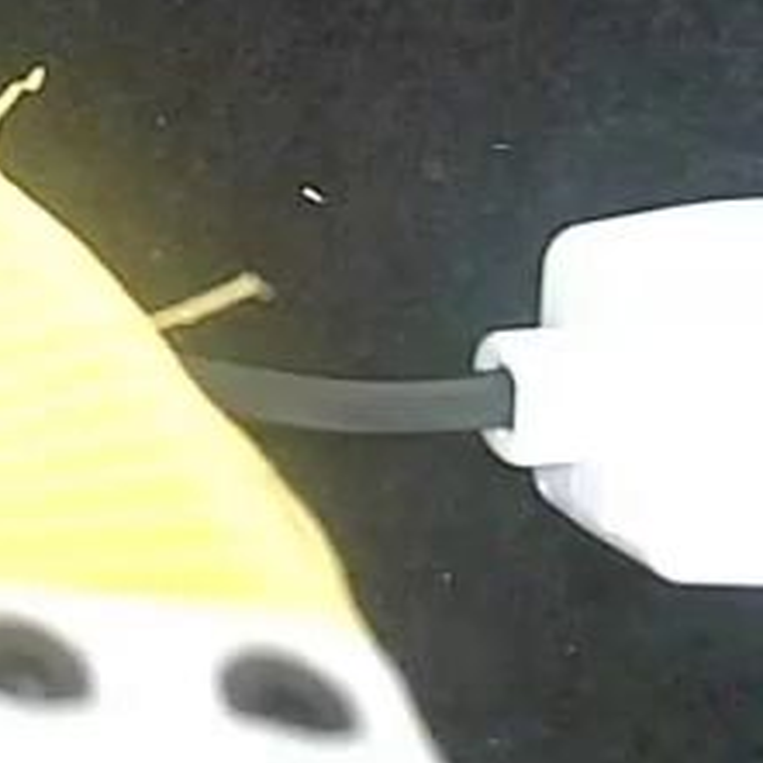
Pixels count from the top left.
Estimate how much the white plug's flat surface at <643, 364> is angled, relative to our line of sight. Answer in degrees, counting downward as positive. -5
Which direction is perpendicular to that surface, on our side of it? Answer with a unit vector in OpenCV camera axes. x=-0.20, y=-0.07, z=-0.98
